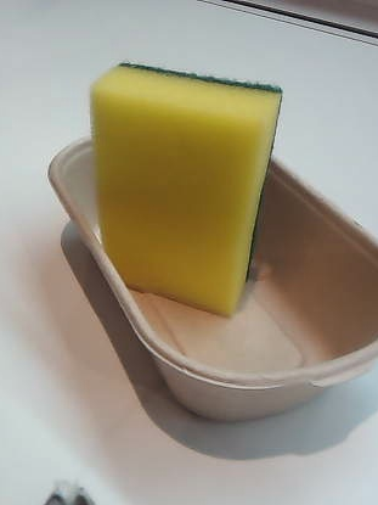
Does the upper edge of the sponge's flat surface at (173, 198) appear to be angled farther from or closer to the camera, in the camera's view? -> Closer.
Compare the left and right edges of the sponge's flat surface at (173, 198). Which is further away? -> Left.
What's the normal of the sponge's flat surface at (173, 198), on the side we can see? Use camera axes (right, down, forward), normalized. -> (-0.34, 0.60, -0.72)
